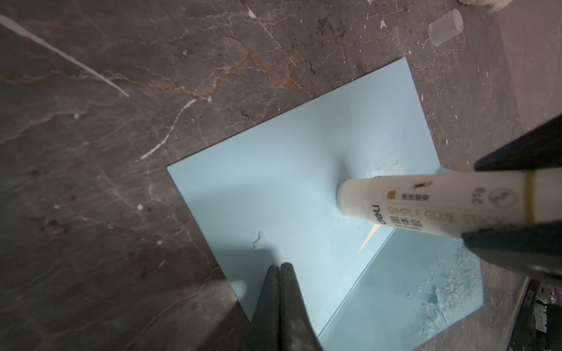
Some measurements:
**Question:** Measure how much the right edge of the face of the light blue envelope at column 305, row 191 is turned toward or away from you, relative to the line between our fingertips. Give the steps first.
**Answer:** Normal (right, down, forward): [0.50, -0.09, -0.86]
Line between the fingertips: [1.00, 0.00, 0.01]
Result: away by 29°

